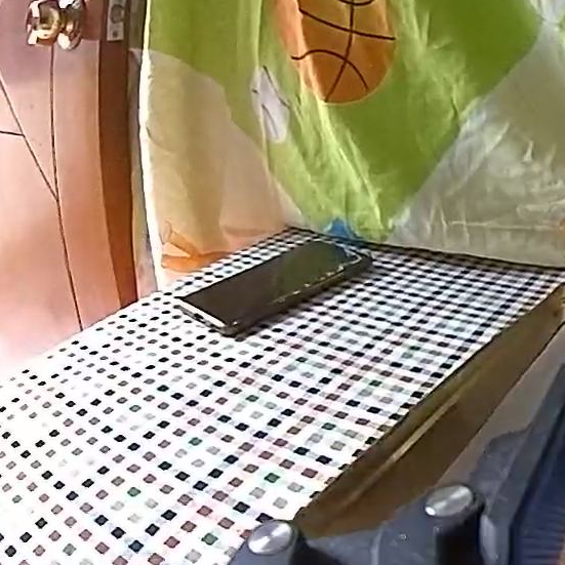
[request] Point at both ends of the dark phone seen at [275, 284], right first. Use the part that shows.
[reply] [364, 243] and [189, 326]
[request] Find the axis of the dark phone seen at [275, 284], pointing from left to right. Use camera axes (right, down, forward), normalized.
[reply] [0.75, -0.33, 0.58]
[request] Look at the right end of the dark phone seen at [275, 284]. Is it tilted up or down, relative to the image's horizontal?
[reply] Up
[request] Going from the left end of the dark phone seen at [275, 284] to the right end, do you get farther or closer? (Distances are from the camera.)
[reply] Farther
